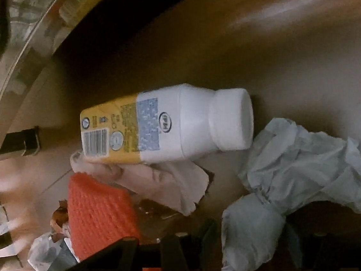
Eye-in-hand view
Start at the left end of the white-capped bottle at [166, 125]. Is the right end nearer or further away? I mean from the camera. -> Nearer.
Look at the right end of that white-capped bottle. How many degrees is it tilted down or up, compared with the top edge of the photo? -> Up by 8 deg.
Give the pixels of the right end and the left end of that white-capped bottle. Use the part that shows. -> [253, 116] and [81, 139]
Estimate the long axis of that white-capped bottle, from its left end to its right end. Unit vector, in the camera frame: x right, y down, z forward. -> [0.88, -0.08, -0.46]
